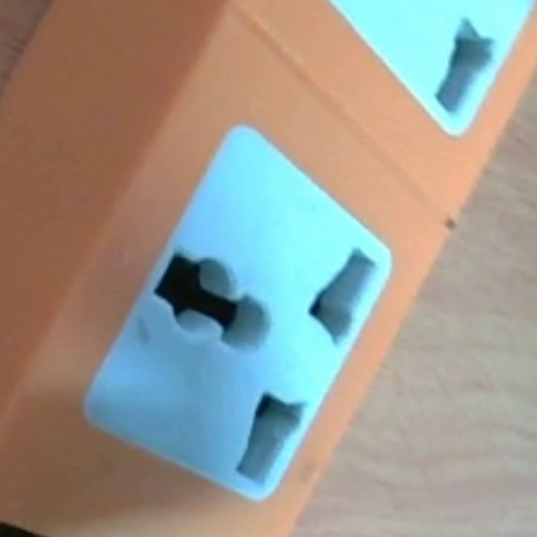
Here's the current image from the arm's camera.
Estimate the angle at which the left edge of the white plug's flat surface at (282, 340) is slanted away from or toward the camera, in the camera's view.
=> Toward by 47 degrees
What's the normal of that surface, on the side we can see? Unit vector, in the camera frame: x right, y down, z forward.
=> [0.69, 0.25, -0.68]
